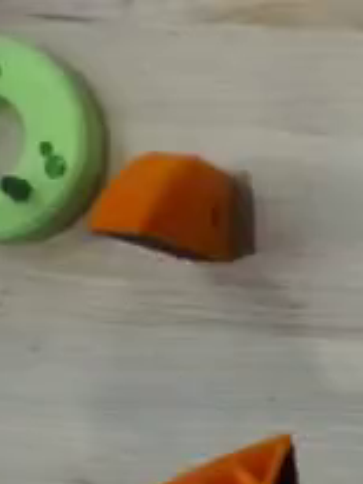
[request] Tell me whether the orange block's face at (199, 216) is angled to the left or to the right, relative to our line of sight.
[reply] Right
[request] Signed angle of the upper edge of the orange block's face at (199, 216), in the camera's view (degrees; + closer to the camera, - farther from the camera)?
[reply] 1
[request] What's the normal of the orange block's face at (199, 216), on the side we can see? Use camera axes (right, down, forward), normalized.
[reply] (0.92, 0.01, -0.40)
